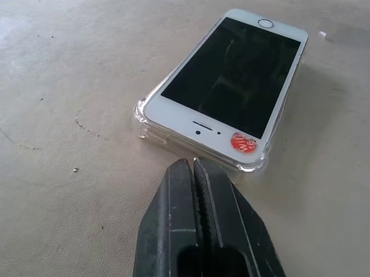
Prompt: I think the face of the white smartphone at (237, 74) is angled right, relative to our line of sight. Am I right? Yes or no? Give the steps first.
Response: Normal (right, down, forward): x=0.14, y=-0.58, z=-0.80
Result: yes

